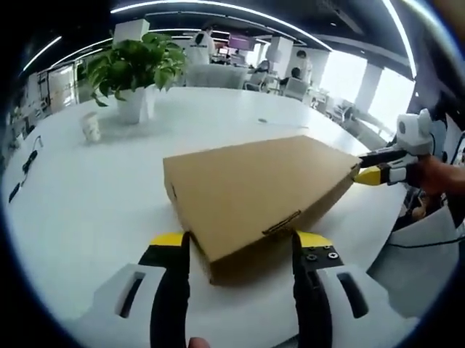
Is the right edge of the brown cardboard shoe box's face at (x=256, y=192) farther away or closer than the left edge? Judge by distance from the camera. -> farther away
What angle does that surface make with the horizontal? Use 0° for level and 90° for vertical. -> 6 degrees
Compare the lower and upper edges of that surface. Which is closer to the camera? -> the lower edge
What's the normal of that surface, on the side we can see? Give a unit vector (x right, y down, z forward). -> x=0.07, y=-0.79, z=-0.61
